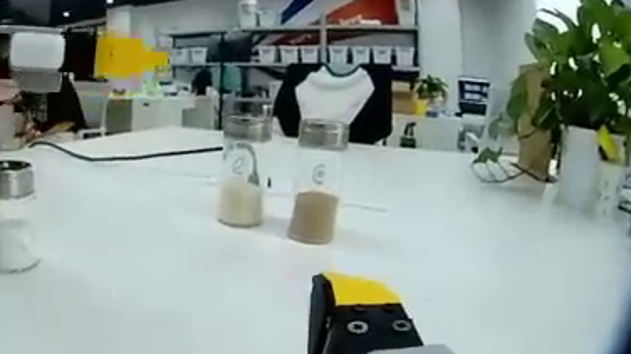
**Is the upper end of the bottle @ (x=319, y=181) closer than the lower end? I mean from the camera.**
Yep.

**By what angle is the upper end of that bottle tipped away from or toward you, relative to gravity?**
1 deg toward.

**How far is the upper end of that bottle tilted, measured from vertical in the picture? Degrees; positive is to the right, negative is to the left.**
9

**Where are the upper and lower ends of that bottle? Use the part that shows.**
(x=326, y=120) and (x=307, y=242)

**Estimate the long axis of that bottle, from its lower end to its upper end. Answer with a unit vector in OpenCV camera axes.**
(0.13, -0.96, -0.24)

